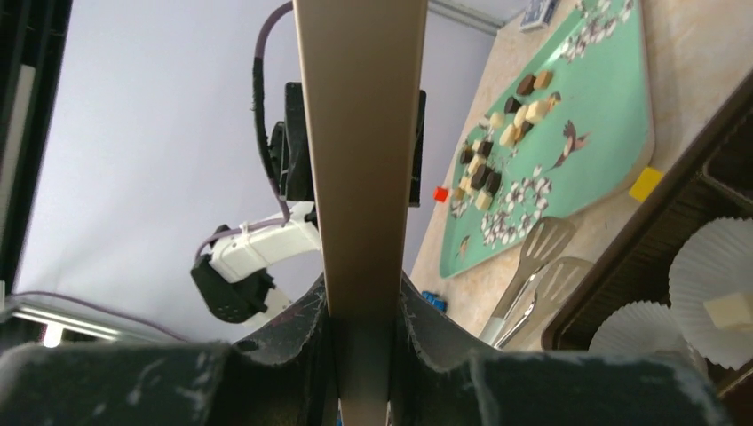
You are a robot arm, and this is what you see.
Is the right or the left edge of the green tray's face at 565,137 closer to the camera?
the right edge
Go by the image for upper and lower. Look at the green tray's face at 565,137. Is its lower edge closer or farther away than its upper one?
closer
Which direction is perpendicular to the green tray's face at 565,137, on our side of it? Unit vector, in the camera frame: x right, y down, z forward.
(-0.95, -0.30, -0.13)
